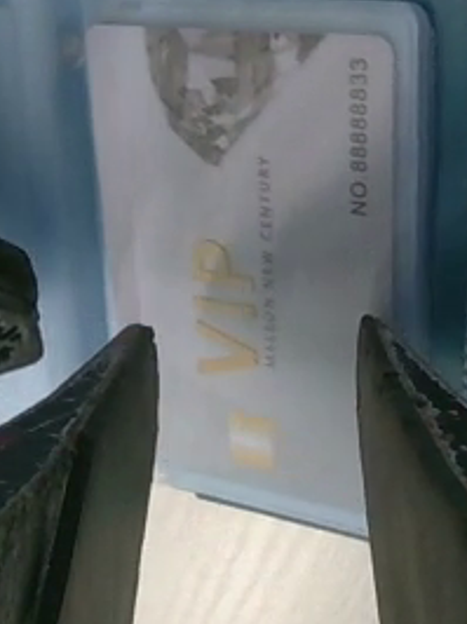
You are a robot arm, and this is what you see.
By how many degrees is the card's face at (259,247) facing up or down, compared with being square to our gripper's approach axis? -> 29° up
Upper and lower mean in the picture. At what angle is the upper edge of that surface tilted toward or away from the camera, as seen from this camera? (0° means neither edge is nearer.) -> 23° toward the camera
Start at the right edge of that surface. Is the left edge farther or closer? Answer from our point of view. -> farther
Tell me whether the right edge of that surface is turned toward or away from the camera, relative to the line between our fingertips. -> toward the camera
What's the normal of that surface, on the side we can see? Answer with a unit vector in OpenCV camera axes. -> [-0.49, 0.40, -0.78]
